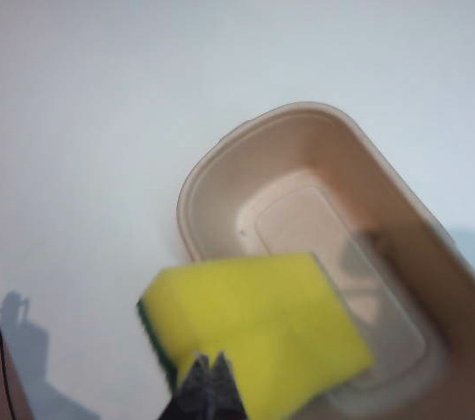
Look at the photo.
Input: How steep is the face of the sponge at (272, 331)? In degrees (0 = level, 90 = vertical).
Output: 63 degrees.
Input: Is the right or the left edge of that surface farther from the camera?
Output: Right.
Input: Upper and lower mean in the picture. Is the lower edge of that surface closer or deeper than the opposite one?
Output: Closer.
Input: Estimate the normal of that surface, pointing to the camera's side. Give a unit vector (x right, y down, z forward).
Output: (0.57, -0.57, -0.59)
